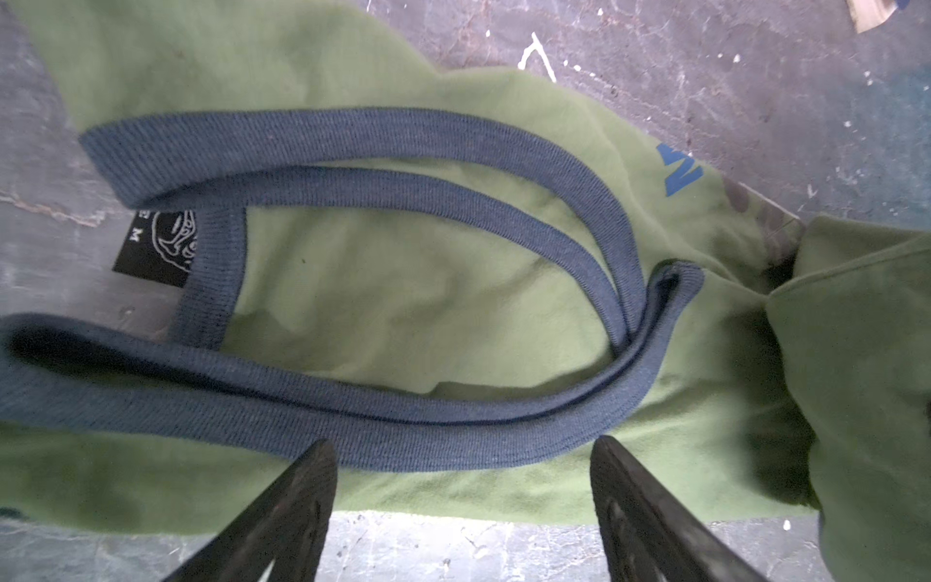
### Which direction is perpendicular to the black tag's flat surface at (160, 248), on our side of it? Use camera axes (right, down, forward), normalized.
[0.31, 0.02, -0.95]

